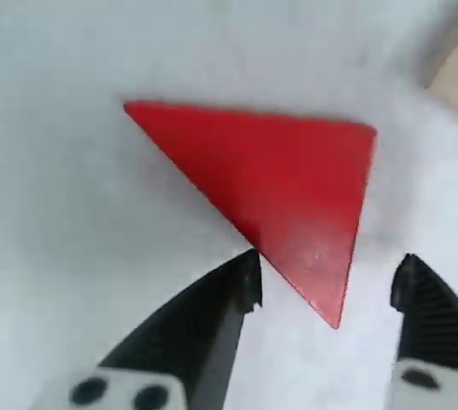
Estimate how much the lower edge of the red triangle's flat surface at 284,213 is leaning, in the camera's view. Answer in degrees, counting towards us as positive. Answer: -24
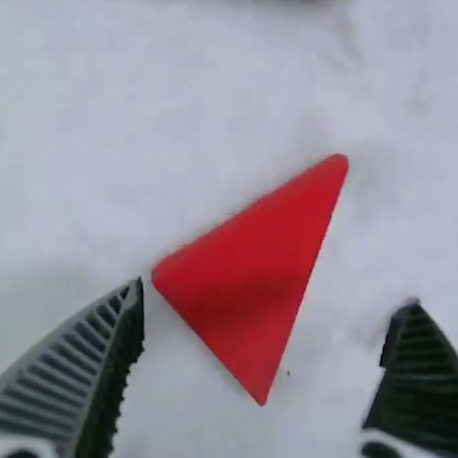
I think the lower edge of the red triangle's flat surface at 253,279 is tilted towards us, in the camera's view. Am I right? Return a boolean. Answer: false
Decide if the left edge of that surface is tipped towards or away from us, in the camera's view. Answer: towards us
